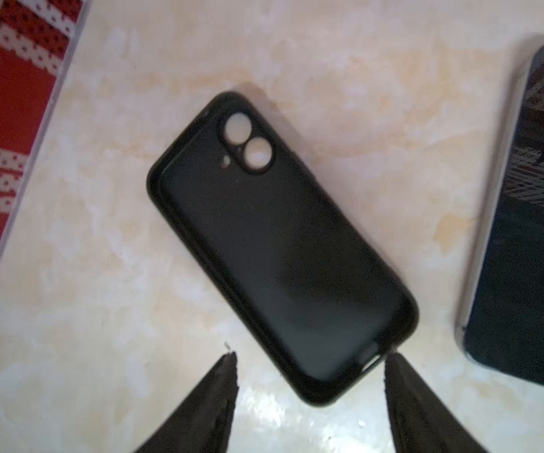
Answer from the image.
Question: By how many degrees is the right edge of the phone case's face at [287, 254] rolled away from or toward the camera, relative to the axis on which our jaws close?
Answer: toward by 5 degrees

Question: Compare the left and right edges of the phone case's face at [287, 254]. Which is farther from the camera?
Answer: left

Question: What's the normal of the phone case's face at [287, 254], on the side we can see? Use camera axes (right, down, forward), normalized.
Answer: x=-0.22, y=-0.03, z=-0.97

